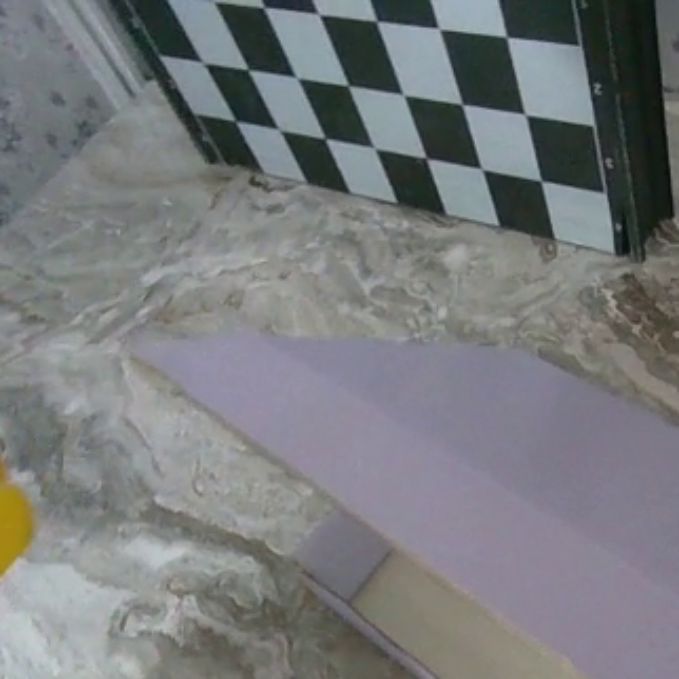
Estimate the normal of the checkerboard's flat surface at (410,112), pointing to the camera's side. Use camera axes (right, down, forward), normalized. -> [-0.58, 0.71, -0.40]
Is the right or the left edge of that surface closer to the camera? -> right
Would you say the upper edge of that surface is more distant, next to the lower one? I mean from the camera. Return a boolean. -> false
